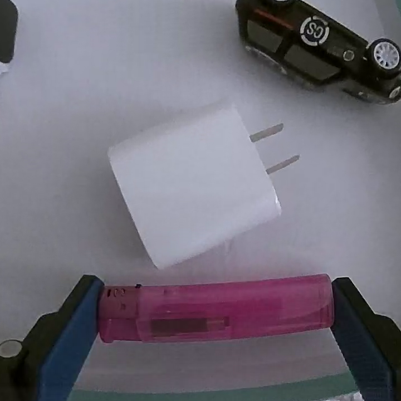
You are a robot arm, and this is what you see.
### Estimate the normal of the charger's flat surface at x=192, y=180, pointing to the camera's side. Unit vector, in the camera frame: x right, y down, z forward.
(0.02, -0.08, -1.00)

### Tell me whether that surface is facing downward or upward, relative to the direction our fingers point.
Up

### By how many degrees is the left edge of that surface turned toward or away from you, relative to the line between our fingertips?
3° toward

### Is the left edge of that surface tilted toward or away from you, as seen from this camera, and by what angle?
0°

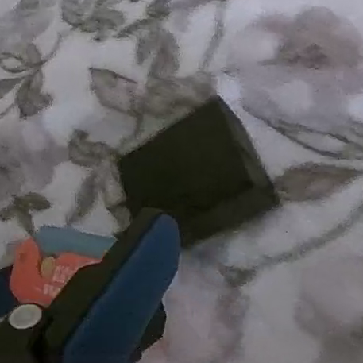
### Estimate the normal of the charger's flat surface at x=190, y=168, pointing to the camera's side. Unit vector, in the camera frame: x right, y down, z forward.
(-0.50, -0.30, -0.81)

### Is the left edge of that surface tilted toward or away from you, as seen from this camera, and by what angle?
31° away

